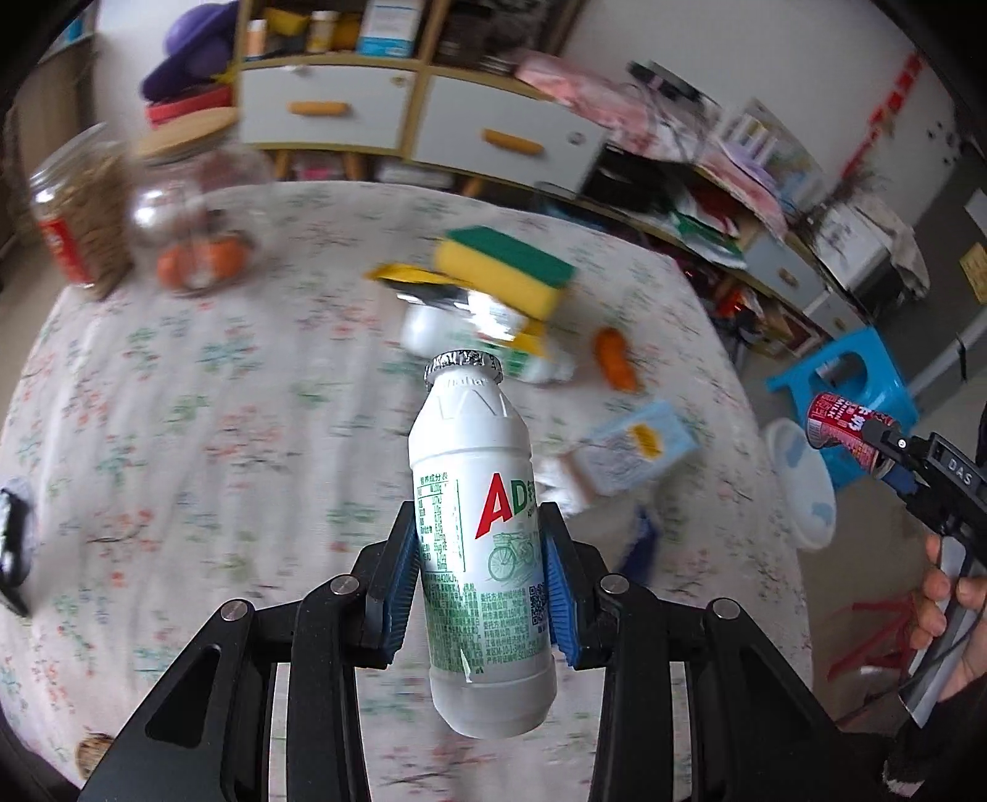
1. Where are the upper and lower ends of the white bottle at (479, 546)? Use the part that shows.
(464, 350) and (495, 738)
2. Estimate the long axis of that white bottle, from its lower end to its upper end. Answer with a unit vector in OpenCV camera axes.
(-0.09, -0.93, 0.36)
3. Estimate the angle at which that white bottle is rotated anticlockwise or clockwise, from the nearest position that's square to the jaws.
Anticlockwise by 6 degrees
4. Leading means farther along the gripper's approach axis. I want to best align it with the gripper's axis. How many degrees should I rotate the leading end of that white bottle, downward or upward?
Turn it down by 56 degrees
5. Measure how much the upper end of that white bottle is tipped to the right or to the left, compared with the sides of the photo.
Left by 5 degrees
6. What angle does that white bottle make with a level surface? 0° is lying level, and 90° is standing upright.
9 degrees
